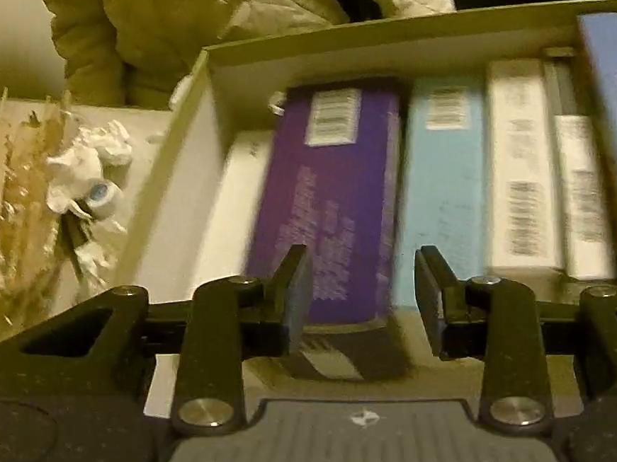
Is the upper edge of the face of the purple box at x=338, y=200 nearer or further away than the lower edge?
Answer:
further away
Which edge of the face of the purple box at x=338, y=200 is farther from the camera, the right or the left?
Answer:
the left edge
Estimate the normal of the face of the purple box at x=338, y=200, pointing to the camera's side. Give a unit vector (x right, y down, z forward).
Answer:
(-0.28, -0.52, -0.81)
